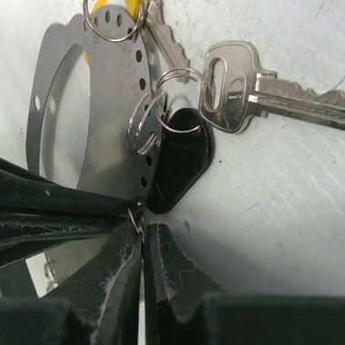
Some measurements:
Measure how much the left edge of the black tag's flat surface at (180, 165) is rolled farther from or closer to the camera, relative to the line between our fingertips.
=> farther by 56°
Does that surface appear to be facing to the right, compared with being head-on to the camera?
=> no
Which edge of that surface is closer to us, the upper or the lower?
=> upper
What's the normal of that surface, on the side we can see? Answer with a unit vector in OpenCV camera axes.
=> (-0.79, 0.14, -0.59)
